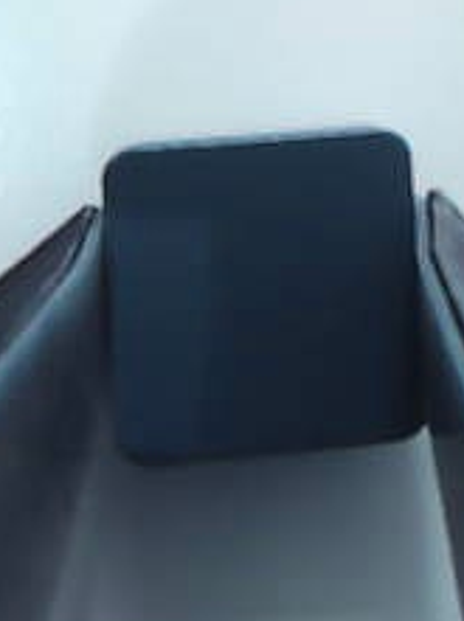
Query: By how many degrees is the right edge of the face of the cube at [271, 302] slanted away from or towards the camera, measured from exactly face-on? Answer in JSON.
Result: {"direction": "towards", "degrees": 2}
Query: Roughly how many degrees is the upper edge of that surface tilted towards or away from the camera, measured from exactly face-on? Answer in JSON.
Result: {"direction": "towards", "degrees": 10}
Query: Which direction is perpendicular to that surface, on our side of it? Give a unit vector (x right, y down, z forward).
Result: (-0.06, 0.17, -0.98)
